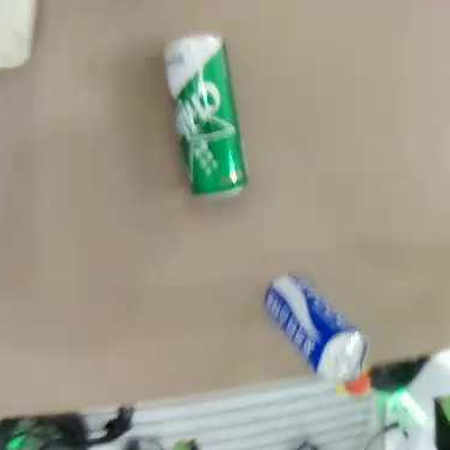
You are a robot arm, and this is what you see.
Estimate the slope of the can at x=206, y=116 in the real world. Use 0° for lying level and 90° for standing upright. 3°
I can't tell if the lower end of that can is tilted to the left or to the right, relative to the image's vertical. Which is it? right
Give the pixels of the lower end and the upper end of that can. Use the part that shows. x=221, y=197 and x=193, y=35
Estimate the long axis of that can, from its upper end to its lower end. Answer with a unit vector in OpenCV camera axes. (0.18, 0.94, 0.30)
